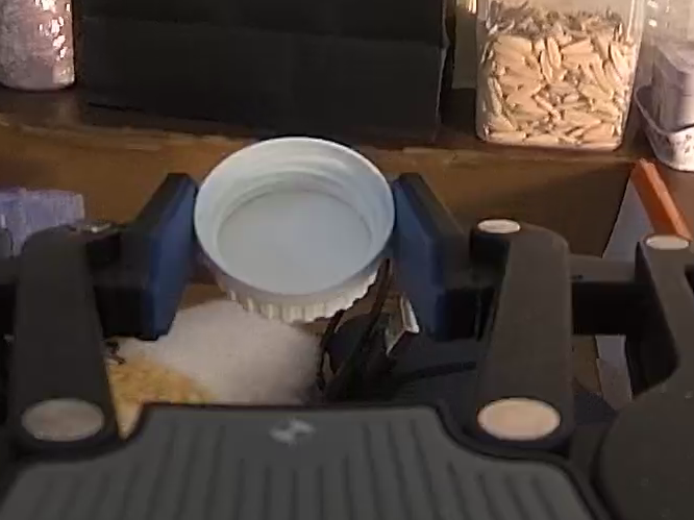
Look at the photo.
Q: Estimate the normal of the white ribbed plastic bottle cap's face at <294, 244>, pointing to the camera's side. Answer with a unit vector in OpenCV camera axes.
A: [-0.02, -0.63, -0.78]
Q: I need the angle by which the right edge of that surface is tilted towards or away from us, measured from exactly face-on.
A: 5° towards.
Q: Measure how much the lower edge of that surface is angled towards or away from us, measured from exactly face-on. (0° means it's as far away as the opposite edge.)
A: 40° towards.
